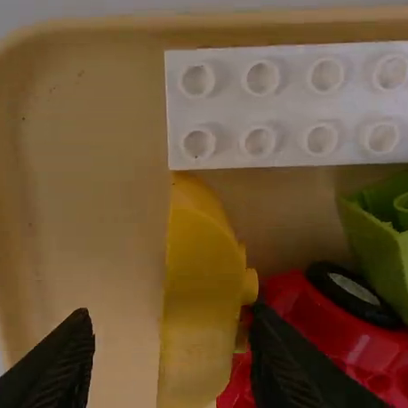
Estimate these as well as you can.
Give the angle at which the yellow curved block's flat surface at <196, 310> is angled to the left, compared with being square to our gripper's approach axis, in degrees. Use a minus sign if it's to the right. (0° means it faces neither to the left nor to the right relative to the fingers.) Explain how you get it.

Normal (right, down, forward): [0.08, 0.27, -0.96]
Fingers: [-0.09, -0.46, 0.89]
Result: 1

